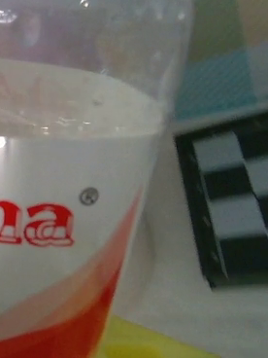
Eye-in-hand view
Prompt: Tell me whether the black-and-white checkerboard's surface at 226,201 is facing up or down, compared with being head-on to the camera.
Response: Up

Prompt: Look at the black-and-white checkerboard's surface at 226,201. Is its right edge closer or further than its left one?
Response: Closer

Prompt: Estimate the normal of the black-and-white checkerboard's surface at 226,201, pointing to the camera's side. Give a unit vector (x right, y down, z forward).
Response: [-0.30, -0.47, -0.83]

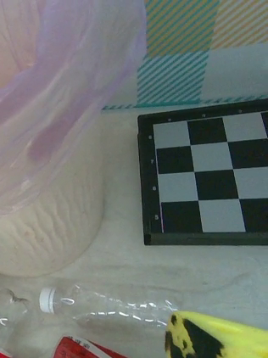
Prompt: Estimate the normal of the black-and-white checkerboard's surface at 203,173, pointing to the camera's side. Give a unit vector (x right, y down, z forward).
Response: [-0.03, -0.52, -0.85]

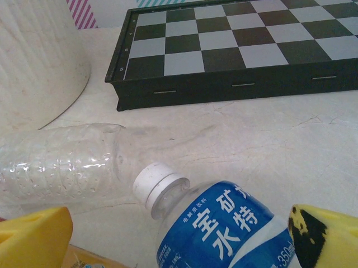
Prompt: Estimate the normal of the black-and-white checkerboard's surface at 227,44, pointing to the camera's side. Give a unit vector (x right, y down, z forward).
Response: [-0.10, -0.64, -0.76]

